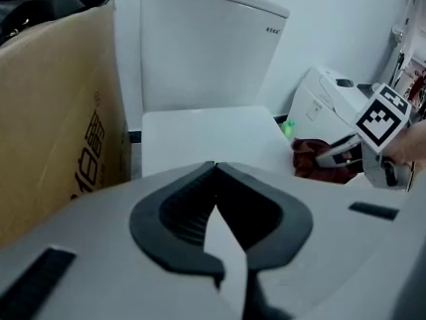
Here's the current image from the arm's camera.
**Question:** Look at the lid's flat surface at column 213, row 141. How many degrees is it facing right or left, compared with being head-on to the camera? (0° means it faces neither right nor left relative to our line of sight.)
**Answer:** 16 deg right.

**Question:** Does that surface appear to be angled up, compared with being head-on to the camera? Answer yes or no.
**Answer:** Yes.

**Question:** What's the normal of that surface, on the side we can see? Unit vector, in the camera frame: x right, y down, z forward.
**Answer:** x=0.25, y=-0.38, z=-0.89

